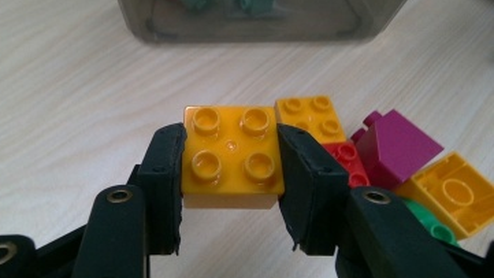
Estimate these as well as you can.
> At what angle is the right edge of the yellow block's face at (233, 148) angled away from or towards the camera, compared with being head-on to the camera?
away from the camera by 7°
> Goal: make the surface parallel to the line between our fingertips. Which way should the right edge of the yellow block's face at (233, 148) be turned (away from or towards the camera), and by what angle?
turn it towards the camera by 1°
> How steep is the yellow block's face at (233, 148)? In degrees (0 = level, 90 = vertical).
2°
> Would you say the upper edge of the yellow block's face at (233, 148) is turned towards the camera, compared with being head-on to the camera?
nope
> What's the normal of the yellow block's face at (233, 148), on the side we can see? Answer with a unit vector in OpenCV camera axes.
x=0.14, y=-0.55, z=-0.83
